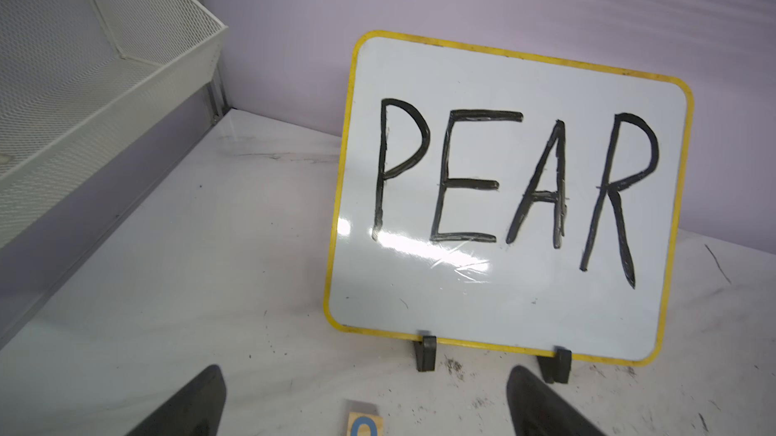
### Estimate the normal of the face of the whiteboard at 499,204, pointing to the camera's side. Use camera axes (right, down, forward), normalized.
[0.10, 0.00, -0.99]

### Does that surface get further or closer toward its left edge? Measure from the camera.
closer

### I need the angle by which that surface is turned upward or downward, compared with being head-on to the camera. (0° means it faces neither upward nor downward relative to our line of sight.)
upward by 3 deg

